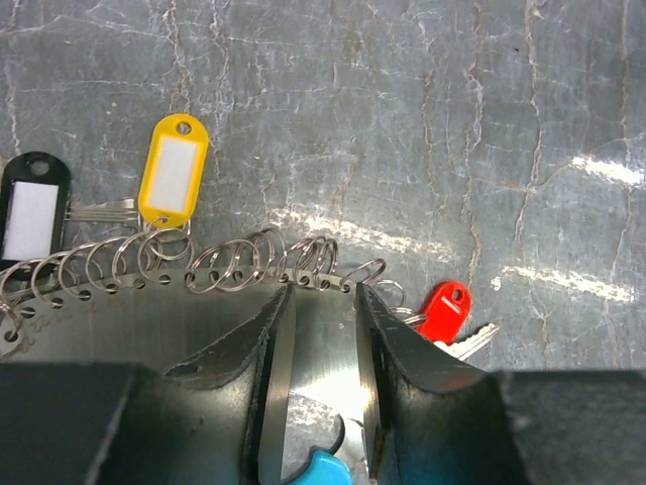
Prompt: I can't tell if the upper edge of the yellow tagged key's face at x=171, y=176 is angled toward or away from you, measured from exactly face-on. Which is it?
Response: Away.

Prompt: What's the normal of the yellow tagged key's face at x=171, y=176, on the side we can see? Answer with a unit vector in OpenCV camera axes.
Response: x=0.27, y=-0.08, z=-0.96

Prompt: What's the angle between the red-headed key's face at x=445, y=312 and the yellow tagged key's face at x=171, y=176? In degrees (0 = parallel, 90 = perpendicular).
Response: 0 deg.

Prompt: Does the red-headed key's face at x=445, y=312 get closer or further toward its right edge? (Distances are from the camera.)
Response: Further.

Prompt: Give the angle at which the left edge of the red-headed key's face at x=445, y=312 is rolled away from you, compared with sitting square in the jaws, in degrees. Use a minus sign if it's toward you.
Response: -17

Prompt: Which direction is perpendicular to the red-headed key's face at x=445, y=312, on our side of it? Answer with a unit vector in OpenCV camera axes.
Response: x=0.27, y=-0.08, z=-0.96

